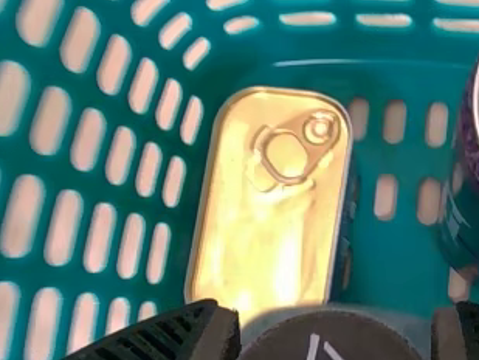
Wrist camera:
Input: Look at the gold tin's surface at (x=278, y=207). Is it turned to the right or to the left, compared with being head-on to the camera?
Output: Left.
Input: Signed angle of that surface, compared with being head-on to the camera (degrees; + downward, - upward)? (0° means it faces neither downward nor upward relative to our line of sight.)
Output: -13
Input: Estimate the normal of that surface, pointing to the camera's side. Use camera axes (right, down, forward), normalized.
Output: (-0.26, -0.26, -0.93)
